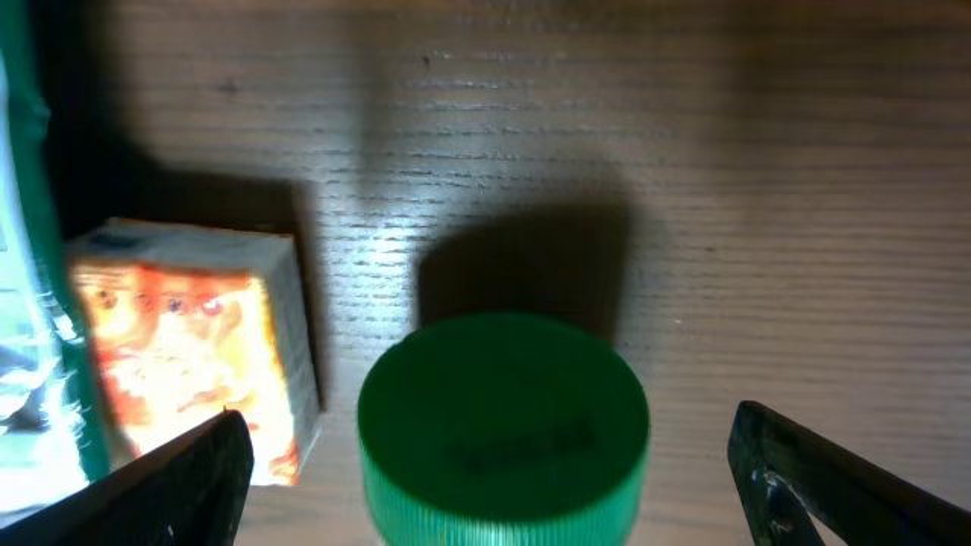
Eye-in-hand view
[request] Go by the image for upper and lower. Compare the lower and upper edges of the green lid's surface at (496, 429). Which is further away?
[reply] Upper
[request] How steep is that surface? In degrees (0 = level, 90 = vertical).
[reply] 88 degrees
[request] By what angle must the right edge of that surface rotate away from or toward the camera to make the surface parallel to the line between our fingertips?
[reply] Turn it away from the camera by 1 degree
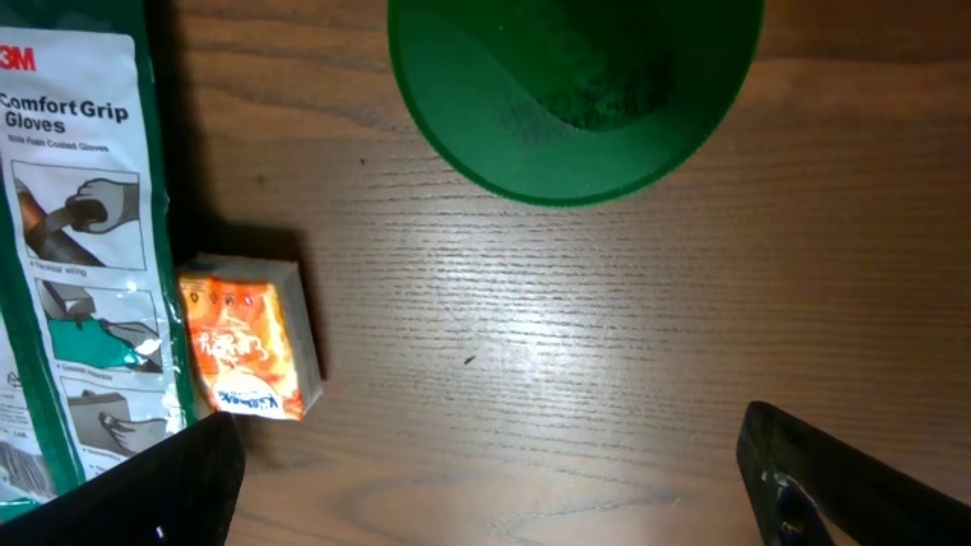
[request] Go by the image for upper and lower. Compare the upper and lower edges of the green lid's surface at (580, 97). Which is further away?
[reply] Lower
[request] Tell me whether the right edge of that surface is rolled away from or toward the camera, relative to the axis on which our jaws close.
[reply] Toward
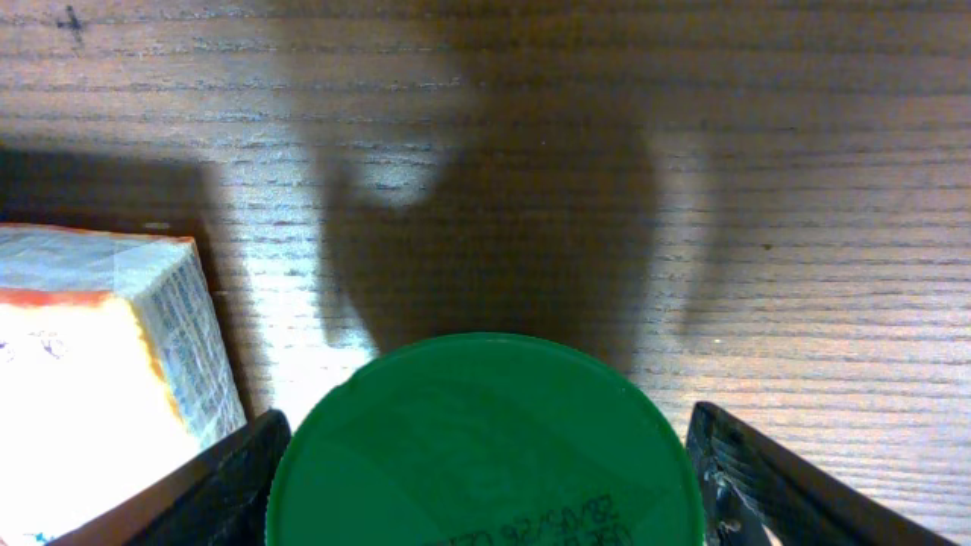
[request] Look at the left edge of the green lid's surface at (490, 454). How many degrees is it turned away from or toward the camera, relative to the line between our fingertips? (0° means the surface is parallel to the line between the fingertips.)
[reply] Toward by 2 degrees
